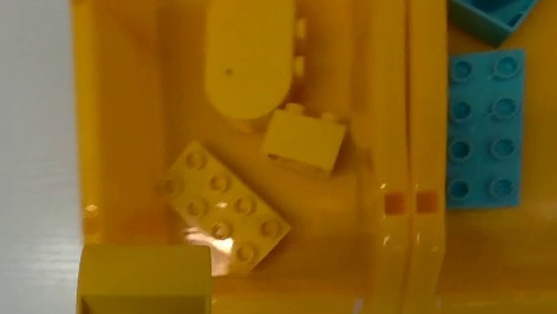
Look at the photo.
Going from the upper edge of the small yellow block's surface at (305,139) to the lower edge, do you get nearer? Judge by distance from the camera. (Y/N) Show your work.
Normal (right, down, forward): [-0.12, -0.15, -0.98]
Result: Y
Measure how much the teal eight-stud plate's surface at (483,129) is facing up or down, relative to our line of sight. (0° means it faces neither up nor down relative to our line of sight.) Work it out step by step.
Normal (right, down, forward): [-0.04, -0.12, -0.99]
Result: Up by 9 degrees
